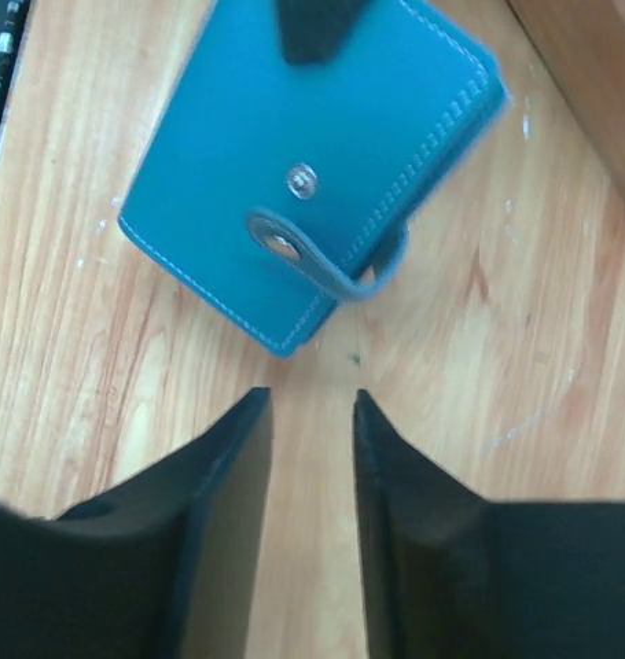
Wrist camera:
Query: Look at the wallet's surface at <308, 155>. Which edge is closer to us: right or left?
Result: right
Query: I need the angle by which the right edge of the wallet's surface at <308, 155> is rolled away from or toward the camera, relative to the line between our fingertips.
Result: 21° toward
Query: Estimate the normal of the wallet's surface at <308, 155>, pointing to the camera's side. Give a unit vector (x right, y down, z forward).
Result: [-0.39, 0.31, -0.87]
